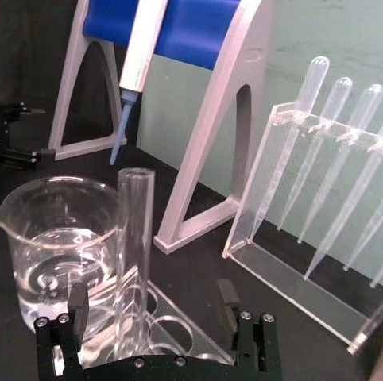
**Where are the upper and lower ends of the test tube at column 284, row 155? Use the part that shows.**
column 323, row 57 and column 250, row 240

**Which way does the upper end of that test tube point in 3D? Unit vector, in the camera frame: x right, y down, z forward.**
[0.20, -0.84, -0.51]

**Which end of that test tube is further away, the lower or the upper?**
lower

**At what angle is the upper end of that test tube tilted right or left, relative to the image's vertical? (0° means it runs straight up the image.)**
22° right

